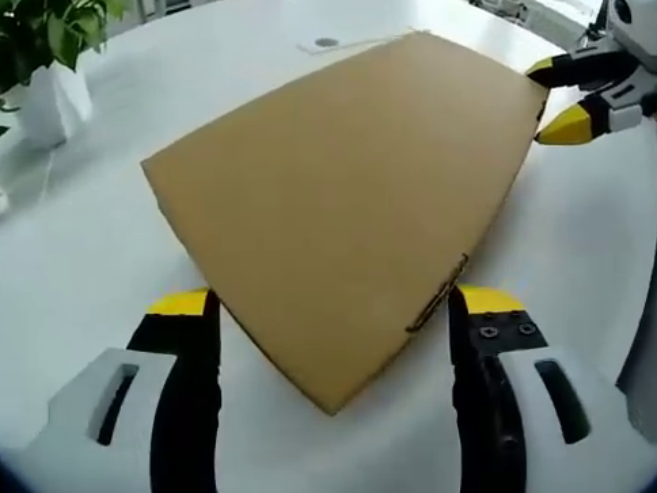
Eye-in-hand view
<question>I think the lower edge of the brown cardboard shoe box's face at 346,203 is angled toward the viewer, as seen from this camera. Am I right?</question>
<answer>yep</answer>
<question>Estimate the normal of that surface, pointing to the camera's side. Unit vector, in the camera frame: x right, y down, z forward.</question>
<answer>x=0.02, y=-0.43, z=-0.90</answer>
